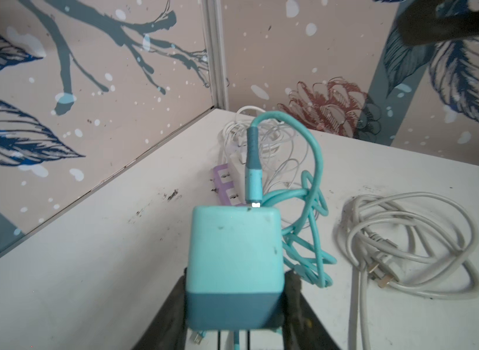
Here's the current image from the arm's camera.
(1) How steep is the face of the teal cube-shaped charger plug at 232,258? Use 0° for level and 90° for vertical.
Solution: 34°.
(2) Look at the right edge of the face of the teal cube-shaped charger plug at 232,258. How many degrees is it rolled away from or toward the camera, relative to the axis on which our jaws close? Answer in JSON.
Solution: {"direction": "away", "degrees": 2}
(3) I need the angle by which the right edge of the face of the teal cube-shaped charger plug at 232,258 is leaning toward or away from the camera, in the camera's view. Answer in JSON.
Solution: {"direction": "away", "degrees": 2}
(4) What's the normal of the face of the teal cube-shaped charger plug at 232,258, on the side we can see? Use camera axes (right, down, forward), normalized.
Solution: x=0.07, y=-0.27, z=-0.96
